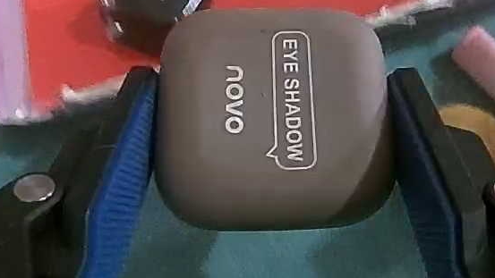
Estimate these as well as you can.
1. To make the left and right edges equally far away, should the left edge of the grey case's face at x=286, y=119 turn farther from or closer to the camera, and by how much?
turn it 4 deg farther from the camera
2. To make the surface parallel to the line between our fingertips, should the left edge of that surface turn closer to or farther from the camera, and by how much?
turn it 2 deg farther from the camera
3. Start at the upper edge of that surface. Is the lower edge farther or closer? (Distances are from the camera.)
closer
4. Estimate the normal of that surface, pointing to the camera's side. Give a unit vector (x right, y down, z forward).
[0.01, -0.28, -0.96]
